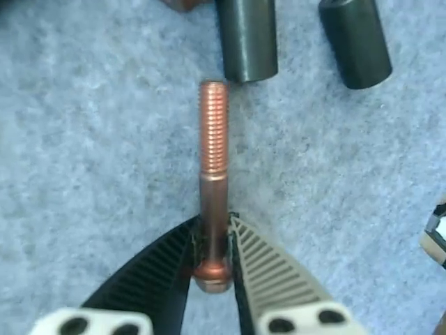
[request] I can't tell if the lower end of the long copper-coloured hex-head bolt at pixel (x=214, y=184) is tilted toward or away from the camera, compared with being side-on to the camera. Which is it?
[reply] away
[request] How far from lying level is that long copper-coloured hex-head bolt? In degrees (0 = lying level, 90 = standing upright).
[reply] 6°
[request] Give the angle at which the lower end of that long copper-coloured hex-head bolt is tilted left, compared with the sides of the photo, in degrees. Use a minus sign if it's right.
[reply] 0
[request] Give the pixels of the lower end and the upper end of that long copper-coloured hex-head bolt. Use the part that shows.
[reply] (x=215, y=292) and (x=213, y=81)
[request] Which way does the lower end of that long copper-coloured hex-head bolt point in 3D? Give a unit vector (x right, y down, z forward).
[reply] (0.00, 0.93, 0.36)
